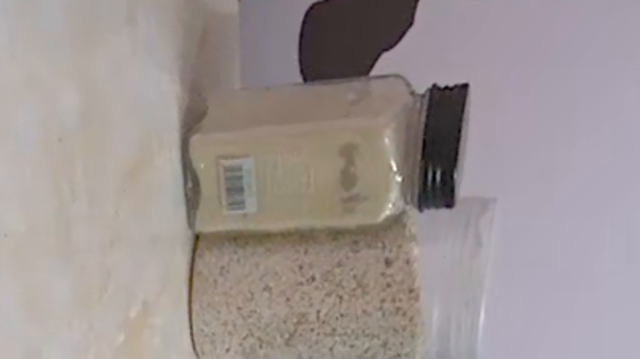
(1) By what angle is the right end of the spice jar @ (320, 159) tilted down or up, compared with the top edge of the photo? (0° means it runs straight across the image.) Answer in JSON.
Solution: {"direction": "up", "degrees": 4}
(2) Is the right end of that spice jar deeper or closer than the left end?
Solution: closer
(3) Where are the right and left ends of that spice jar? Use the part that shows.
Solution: (462, 148) and (187, 168)
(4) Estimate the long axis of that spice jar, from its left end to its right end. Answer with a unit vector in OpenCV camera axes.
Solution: (0.99, 0.01, -0.16)
